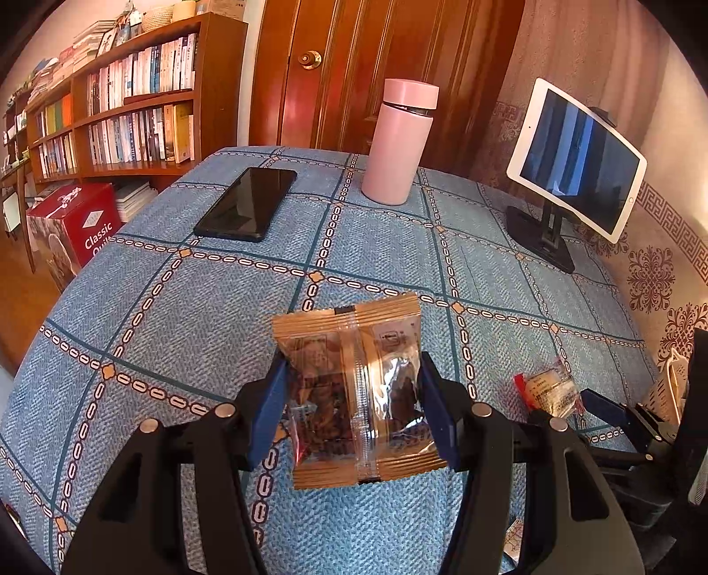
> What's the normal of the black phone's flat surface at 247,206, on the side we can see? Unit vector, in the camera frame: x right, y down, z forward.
(0.18, -0.68, -0.71)
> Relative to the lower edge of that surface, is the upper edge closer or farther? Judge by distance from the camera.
Farther
